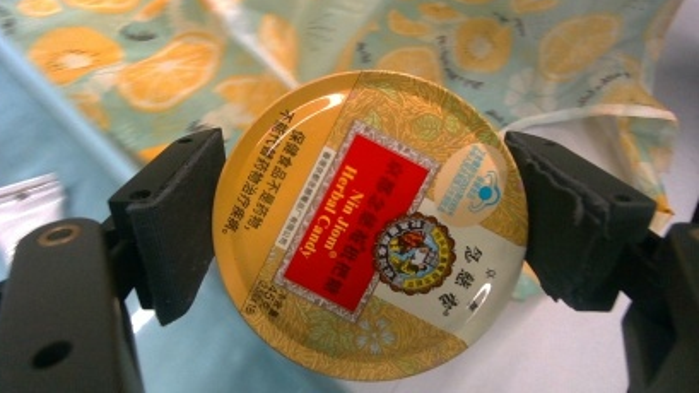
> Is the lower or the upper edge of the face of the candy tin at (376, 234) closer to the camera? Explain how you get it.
Normal (right, down, forward): [0.01, 0.10, -0.99]
Result: Upper.
